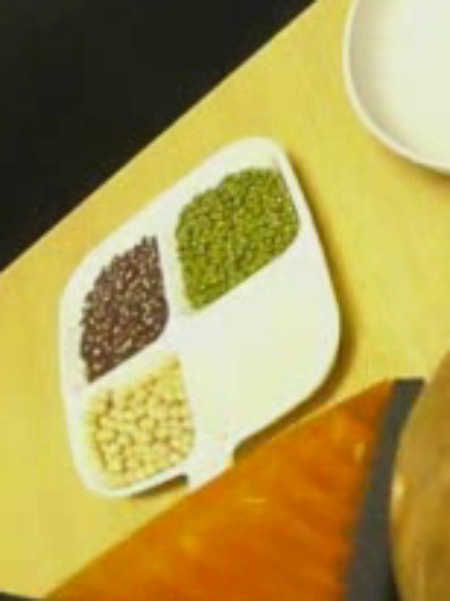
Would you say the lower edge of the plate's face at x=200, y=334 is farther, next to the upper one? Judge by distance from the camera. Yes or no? No
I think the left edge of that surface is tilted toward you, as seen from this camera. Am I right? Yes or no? No
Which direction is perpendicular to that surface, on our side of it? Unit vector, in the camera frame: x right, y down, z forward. x=-0.70, y=-0.36, z=-0.62
